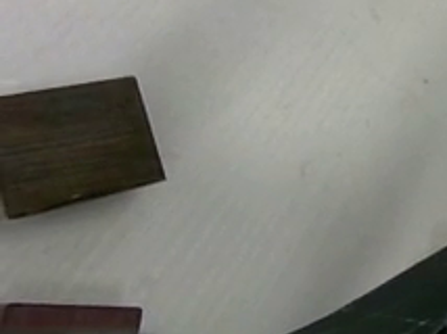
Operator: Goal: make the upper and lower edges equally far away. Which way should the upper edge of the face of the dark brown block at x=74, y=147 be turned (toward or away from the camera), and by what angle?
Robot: Turn it toward the camera by 8°
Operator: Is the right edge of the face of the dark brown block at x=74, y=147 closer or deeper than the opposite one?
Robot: Deeper
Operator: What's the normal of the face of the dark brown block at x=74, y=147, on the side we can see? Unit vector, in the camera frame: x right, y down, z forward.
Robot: x=0.36, y=-0.11, z=-0.93
